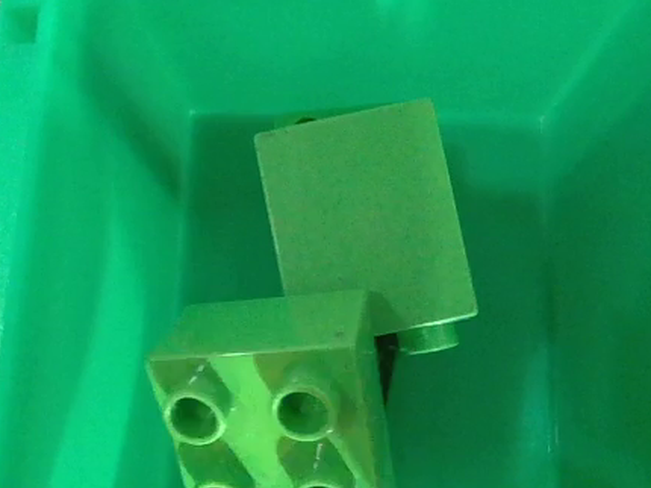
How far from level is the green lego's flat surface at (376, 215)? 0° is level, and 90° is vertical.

1 deg.

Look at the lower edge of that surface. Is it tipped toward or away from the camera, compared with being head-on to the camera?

Toward.

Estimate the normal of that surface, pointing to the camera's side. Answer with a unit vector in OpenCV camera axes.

x=-0.04, y=-0.23, z=-0.97

